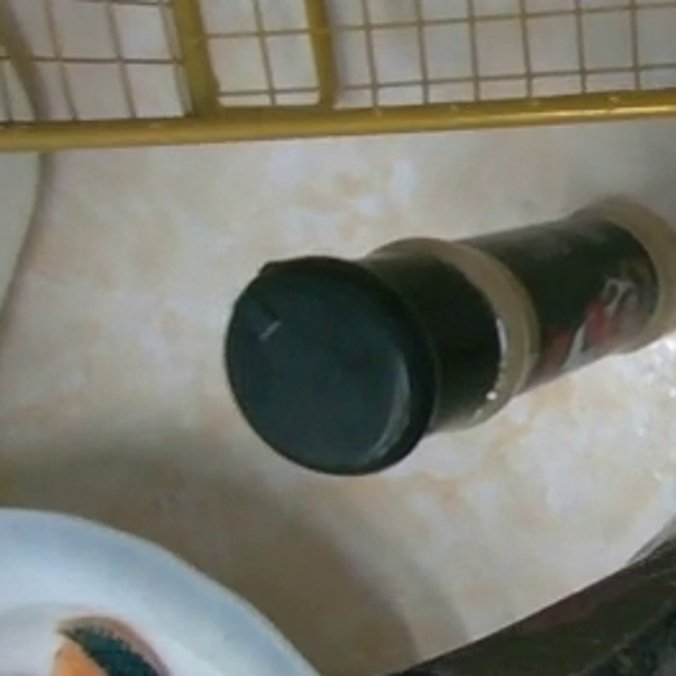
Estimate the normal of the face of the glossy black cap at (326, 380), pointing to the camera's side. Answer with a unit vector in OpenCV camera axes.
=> x=-0.63, y=0.19, z=-0.75
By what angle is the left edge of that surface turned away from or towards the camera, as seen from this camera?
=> Away by 41°.
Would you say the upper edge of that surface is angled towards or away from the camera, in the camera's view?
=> Towards.
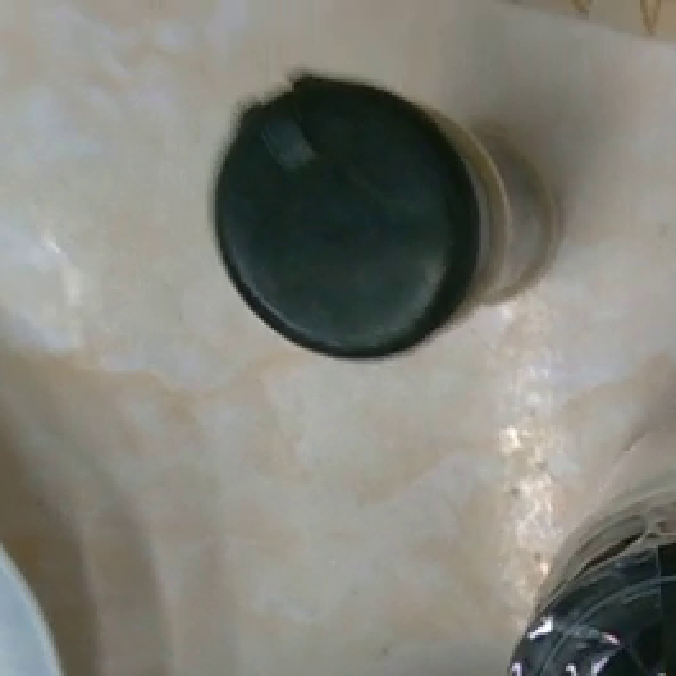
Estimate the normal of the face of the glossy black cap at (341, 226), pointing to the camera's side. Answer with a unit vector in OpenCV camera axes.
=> x=-0.27, y=0.10, z=-0.96
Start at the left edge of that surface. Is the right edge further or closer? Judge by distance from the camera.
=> Closer.
